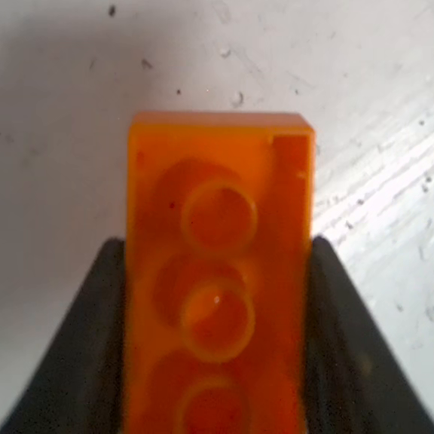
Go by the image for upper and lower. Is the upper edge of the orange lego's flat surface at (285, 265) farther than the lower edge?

Nope

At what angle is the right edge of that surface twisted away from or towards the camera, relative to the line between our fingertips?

2° away

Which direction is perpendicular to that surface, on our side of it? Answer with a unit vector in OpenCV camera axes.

(0.06, 0.31, -0.95)

